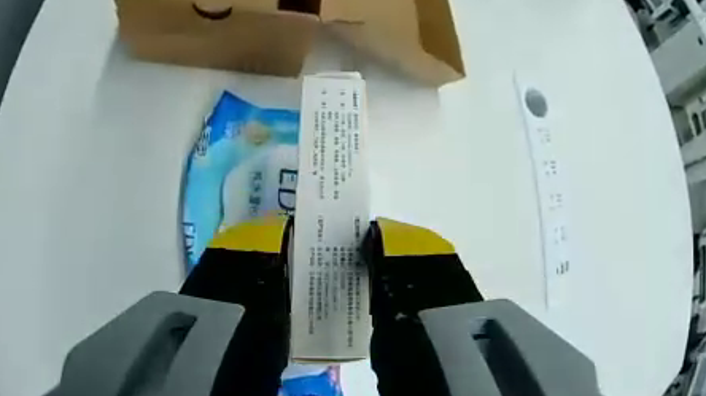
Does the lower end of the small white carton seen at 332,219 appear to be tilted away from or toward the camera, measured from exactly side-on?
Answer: Toward
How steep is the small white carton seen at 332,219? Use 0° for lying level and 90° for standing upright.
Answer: 7°
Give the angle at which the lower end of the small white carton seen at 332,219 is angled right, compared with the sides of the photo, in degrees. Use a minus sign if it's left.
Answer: -1
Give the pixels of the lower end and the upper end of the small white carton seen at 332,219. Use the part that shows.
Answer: 329,361 and 334,73
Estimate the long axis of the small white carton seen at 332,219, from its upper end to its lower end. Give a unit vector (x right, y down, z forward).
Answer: x=0.01, y=0.96, z=-0.26
